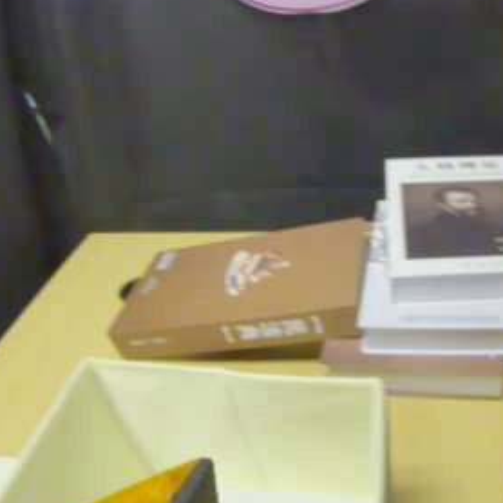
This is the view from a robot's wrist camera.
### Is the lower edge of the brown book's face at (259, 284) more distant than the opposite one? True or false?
False

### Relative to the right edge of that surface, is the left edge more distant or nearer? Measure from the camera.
More distant

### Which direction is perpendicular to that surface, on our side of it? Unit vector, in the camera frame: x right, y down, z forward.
[-0.27, -0.84, -0.48]

